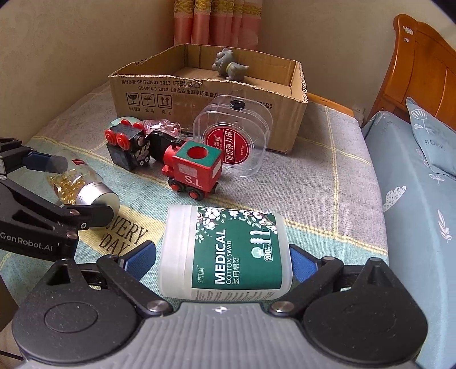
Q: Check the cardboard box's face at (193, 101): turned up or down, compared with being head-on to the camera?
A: down
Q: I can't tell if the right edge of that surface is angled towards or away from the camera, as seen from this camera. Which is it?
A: towards
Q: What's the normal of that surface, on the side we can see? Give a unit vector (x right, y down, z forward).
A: [-0.24, 0.71, -0.67]
